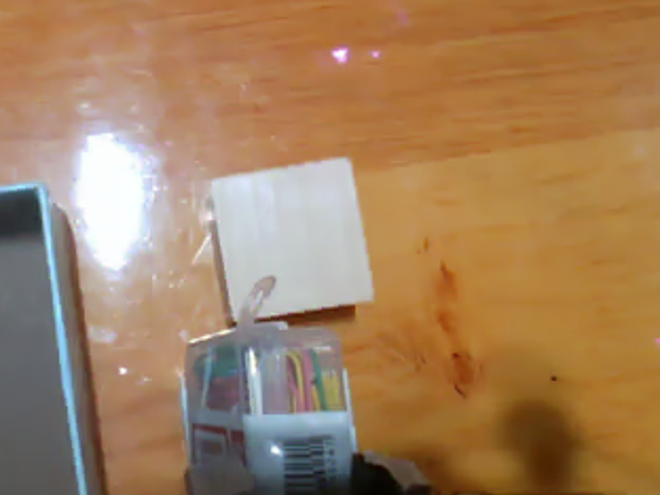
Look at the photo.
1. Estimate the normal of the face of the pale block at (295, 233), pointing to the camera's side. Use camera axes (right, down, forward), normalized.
[0.25, -0.05, -0.97]
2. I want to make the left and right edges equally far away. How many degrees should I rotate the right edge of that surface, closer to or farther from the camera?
Turn it 13 deg closer to the camera.
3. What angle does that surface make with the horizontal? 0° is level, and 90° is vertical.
3 deg.
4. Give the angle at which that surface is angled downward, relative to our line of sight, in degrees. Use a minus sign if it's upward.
-4
